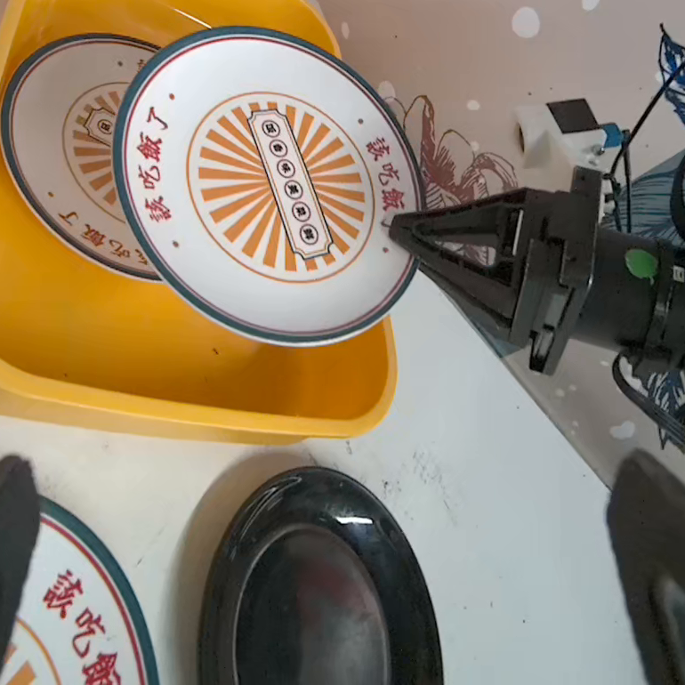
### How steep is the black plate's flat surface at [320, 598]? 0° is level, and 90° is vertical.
5 degrees

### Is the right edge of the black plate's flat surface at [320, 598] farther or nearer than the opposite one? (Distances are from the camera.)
farther

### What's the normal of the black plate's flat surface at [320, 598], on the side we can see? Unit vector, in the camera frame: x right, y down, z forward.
x=0.62, y=-0.30, z=-0.72

